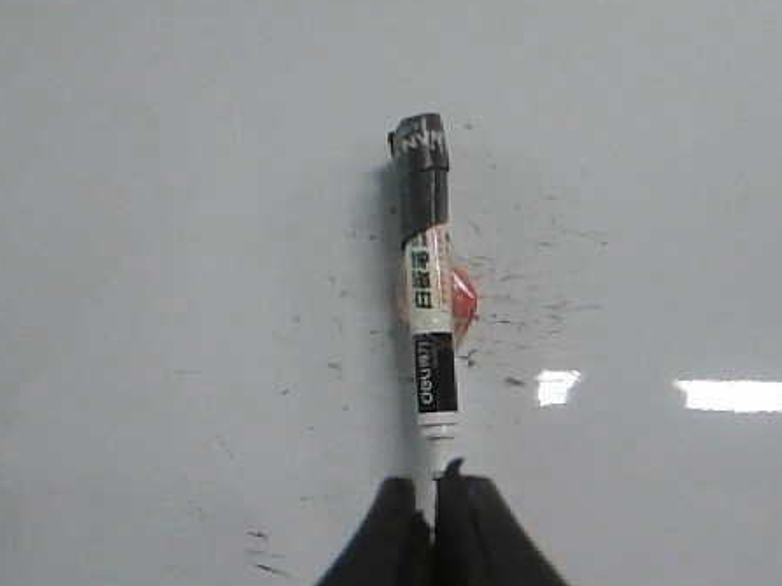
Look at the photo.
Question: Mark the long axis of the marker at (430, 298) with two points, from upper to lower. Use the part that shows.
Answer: (418, 113) and (441, 477)

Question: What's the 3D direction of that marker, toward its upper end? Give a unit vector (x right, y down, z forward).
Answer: x=-0.06, y=-0.99, z=0.16

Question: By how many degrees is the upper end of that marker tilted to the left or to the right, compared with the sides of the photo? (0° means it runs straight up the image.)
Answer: left by 4 degrees

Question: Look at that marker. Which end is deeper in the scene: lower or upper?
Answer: upper

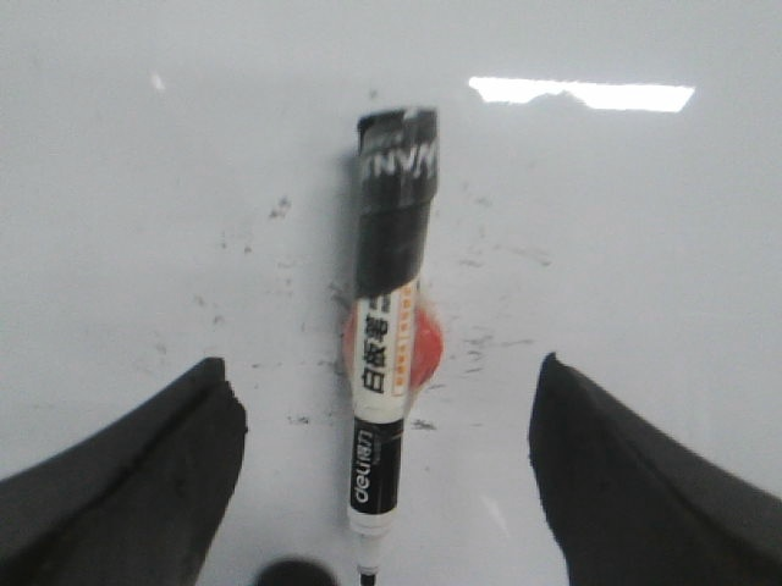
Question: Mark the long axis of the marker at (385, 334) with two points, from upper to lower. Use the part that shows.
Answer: (402, 108) and (365, 585)

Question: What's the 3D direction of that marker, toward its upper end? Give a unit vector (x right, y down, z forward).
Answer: x=0.08, y=-0.95, z=-0.30

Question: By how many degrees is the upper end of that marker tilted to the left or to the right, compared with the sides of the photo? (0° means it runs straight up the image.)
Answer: right by 5 degrees

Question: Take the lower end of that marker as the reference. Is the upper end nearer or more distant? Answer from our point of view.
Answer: nearer

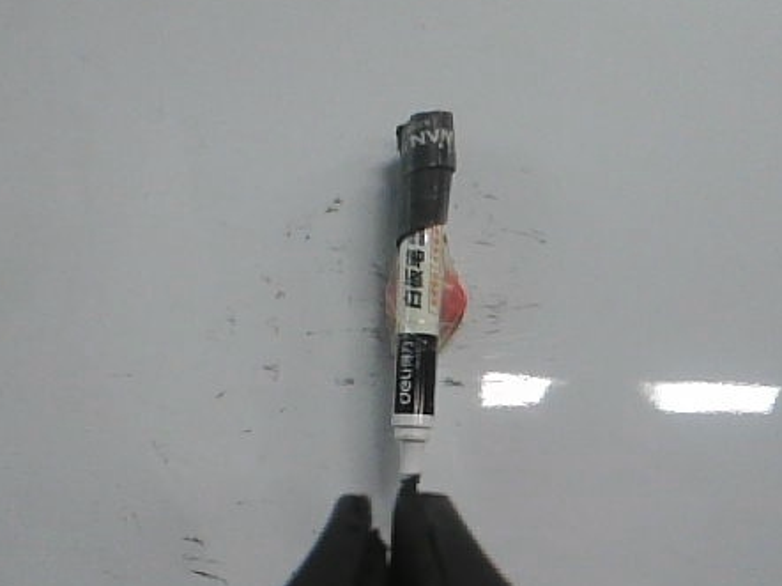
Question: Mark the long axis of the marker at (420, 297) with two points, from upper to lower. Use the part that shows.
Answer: (433, 111) and (408, 477)

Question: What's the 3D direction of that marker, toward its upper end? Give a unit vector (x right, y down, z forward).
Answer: x=0.07, y=-0.98, z=0.18

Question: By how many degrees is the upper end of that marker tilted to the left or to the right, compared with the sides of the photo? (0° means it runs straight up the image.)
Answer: right by 4 degrees

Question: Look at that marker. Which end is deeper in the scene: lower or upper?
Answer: upper

